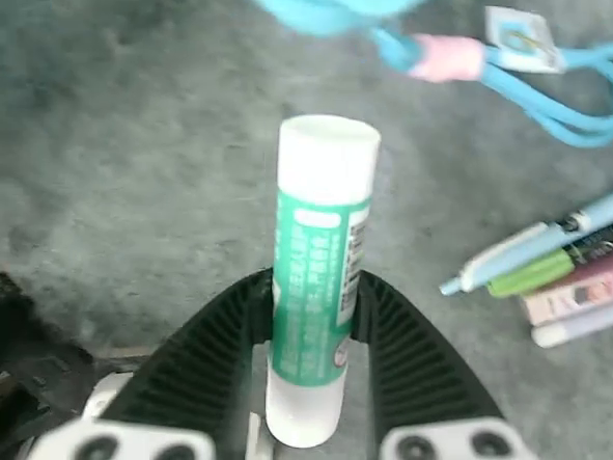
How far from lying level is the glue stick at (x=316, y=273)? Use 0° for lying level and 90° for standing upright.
6 degrees

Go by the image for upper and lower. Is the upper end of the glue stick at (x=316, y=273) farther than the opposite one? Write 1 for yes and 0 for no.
0

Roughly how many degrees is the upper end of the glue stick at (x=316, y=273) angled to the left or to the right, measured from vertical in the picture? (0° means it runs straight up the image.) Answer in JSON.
{"direction": "right", "degrees": 5}

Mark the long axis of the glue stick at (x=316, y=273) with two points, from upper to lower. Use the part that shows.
(x=329, y=115) and (x=301, y=447)

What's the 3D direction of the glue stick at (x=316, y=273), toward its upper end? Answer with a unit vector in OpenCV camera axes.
x=0.06, y=-0.88, z=-0.46

